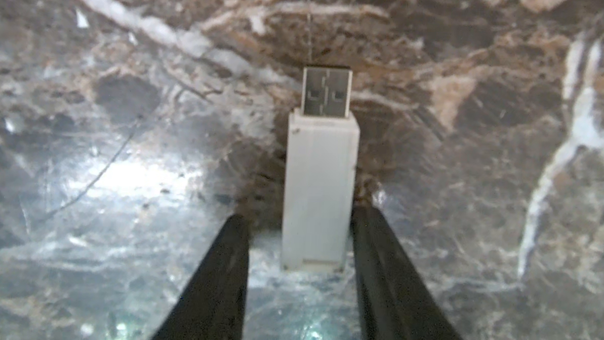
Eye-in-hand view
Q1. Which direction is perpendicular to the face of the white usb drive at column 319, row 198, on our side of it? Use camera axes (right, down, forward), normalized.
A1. (0.00, 0.52, -0.85)

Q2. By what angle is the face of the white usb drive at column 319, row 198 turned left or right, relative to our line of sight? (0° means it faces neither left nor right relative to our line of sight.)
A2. 3 degrees right.

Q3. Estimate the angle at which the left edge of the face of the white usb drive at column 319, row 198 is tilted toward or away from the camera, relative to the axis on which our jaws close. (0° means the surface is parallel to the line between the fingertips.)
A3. 1 degree toward the camera.

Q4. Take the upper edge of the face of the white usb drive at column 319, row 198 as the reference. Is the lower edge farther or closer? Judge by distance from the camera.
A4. Farther.

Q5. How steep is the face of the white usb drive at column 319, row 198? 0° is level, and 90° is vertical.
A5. 2 degrees.

